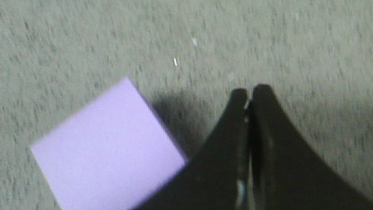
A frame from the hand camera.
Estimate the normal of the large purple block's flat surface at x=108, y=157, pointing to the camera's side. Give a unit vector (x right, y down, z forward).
[-0.15, -0.23, -0.96]
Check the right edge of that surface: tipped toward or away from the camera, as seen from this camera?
toward
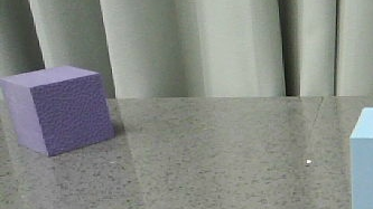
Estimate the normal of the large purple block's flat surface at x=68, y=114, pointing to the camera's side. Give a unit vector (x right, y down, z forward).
[0.58, 0.12, -0.81]
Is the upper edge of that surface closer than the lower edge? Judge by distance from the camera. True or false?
true
